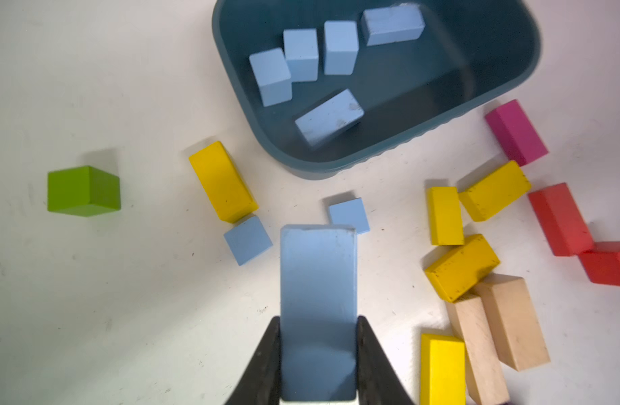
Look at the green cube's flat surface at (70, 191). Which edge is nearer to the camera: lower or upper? Lower
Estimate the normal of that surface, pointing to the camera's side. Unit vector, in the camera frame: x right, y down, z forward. x=0.01, y=-0.15, z=-0.99
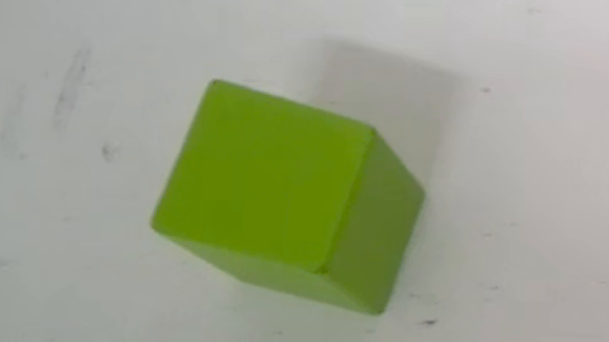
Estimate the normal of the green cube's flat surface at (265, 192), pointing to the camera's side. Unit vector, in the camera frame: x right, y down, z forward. x=-0.38, y=-0.35, z=-0.86
